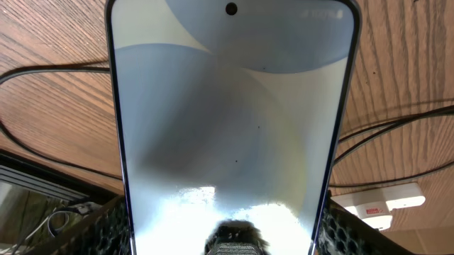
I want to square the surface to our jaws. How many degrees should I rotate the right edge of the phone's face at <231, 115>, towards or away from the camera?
Turn it away from the camera by 2 degrees

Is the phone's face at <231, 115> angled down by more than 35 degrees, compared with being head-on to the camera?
No

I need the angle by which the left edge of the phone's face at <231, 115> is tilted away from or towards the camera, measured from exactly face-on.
Away by 1 degree

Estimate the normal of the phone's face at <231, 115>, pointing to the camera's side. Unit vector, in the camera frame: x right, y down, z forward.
(-0.04, 0.35, -0.94)

